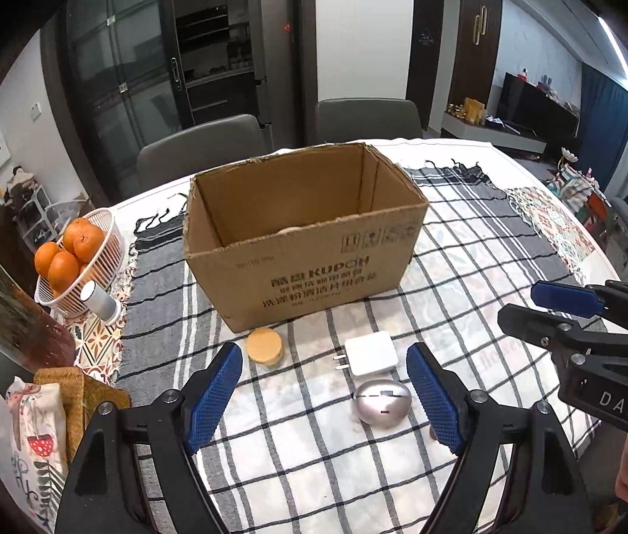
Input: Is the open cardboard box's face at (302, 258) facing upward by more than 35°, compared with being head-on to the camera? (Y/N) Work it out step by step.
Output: Normal (right, down, forward): [0.27, 0.75, -0.60]
Result: N
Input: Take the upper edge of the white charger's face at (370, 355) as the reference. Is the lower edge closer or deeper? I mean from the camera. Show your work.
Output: Normal (right, down, forward): [-0.04, -0.63, -0.78]
Result: closer
